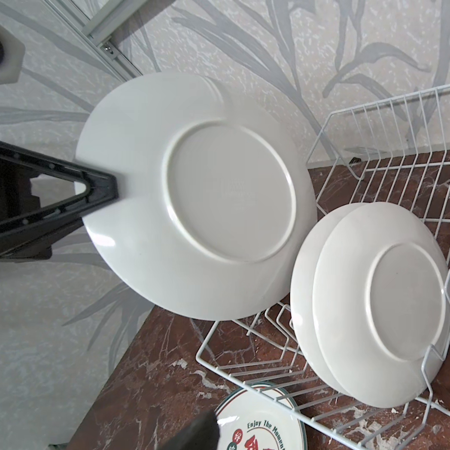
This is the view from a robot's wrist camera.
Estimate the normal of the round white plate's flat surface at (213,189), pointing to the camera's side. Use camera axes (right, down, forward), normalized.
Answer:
(0.32, -0.18, -0.93)
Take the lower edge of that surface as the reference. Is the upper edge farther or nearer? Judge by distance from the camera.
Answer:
Farther
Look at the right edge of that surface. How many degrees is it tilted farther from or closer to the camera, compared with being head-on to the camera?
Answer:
18° farther from the camera
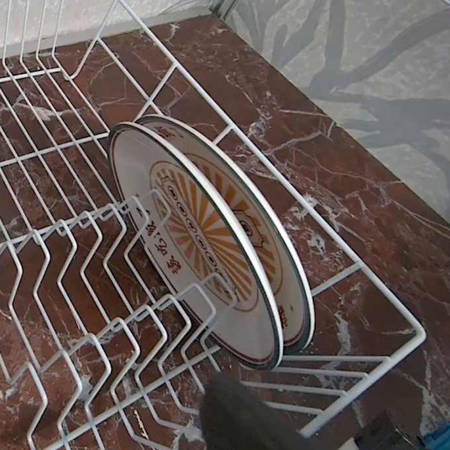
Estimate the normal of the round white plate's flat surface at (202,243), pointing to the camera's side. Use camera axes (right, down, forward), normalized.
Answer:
(-0.79, 0.47, -0.41)
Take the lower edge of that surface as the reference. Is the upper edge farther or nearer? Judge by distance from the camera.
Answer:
Nearer
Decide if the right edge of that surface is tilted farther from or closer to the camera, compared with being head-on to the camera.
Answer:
Closer to the camera
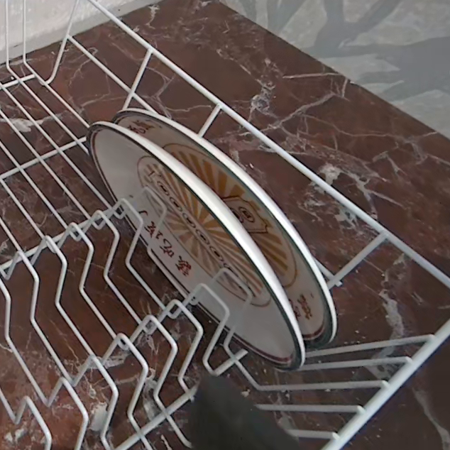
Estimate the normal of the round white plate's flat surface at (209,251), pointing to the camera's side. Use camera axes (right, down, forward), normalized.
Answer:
(-0.74, 0.57, -0.35)
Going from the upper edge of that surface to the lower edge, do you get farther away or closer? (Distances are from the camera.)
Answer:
Farther away
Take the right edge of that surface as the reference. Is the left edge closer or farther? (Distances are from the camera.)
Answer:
Farther
